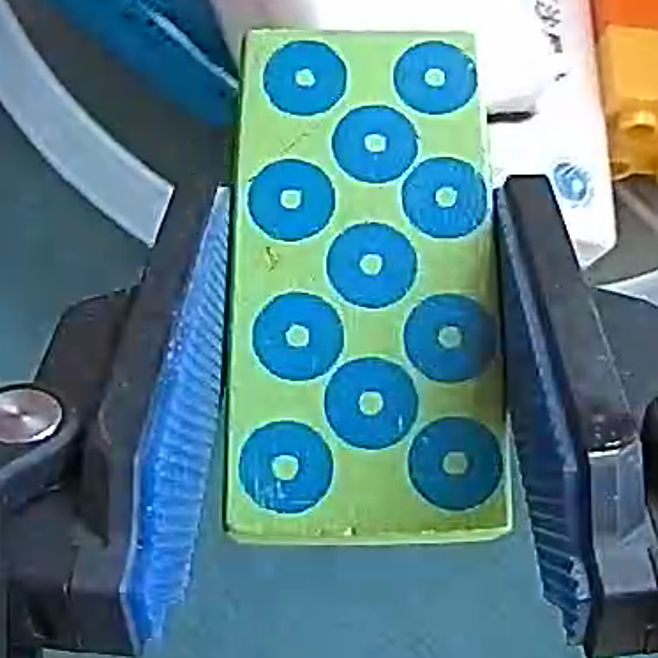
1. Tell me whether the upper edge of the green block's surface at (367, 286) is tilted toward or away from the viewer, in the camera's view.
away
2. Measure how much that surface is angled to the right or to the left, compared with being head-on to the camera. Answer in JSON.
{"direction": "right", "degrees": 2}
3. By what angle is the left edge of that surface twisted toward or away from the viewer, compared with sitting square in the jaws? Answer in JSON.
{"direction": "toward", "degrees": 1}
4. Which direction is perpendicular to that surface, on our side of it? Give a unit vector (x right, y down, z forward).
x=0.00, y=-0.24, z=-0.97
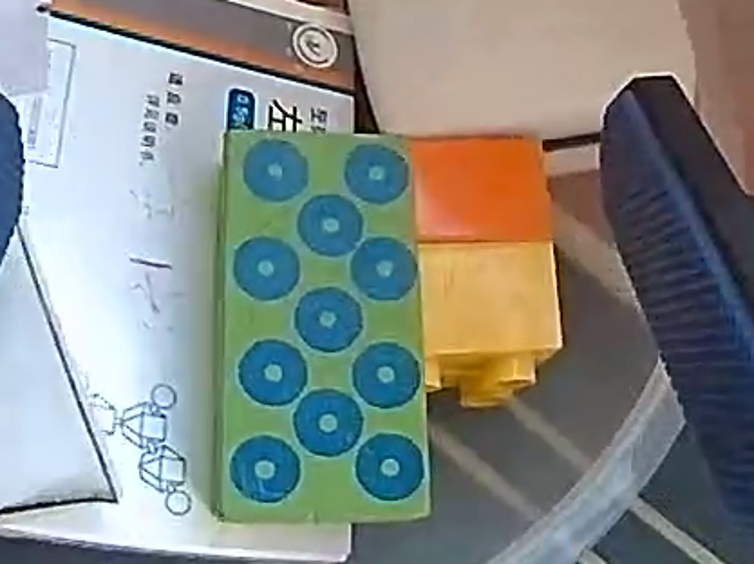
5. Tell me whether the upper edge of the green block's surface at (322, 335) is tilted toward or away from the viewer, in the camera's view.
away
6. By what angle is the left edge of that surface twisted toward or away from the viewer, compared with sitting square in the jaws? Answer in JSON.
{"direction": "toward", "degrees": 7}
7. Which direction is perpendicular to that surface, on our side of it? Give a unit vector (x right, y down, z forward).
x=0.17, y=-0.26, z=-0.95
